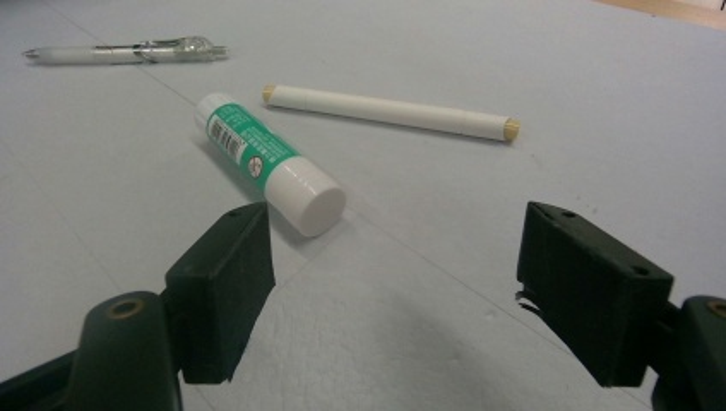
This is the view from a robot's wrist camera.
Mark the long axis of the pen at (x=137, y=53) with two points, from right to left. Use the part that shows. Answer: (x=225, y=47) and (x=27, y=59)
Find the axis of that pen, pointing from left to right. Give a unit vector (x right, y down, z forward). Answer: x=1.00, y=-0.04, z=-0.03
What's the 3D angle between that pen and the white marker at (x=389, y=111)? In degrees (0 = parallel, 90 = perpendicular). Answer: 17 deg.
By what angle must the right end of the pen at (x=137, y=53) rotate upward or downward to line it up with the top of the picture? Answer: Turn it 3 deg down.
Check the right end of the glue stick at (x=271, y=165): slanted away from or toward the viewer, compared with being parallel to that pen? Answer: Toward.
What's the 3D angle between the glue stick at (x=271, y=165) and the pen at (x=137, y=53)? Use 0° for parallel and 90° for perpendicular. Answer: 49 deg.
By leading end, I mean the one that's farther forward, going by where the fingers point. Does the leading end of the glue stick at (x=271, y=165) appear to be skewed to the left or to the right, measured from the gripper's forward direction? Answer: Left.
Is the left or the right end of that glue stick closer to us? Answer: Right.
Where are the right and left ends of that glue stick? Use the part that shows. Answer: (x=333, y=224) and (x=203, y=99)
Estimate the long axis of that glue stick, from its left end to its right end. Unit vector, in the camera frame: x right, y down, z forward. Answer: x=0.67, y=0.58, z=-0.46
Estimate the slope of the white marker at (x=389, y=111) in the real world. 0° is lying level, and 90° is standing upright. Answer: 0 deg.
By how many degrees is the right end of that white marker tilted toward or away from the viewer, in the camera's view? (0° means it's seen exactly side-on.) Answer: 11 deg toward.
